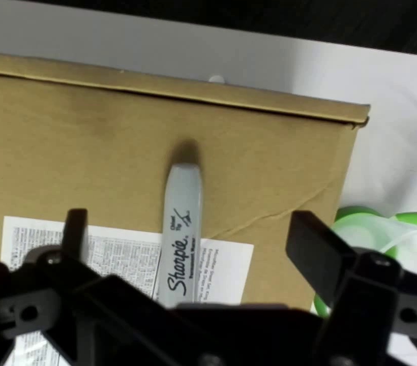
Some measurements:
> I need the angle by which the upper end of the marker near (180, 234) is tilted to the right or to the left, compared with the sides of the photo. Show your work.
Ends: upper (185, 163); lower (174, 308)
Result: Right by 4 degrees
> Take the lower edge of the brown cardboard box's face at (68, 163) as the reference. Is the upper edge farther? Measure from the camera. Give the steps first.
Normal (right, down, forward): [0.29, 0.21, -0.93]
Result: Nope
